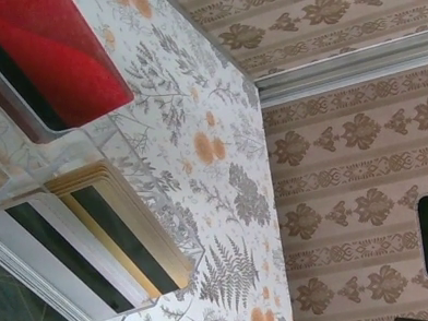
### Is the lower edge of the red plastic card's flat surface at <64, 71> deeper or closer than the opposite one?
Deeper.

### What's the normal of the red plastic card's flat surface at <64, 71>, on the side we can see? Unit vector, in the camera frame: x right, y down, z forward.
x=0.16, y=0.39, z=-0.91

